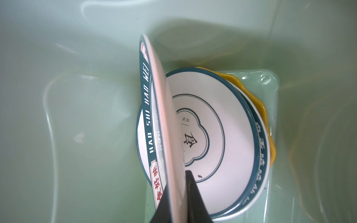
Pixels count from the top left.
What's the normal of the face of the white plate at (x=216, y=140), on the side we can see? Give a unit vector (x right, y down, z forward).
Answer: [-0.46, 0.00, -0.89]
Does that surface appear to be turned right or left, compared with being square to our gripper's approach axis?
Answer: left
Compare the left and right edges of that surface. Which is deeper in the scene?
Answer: left
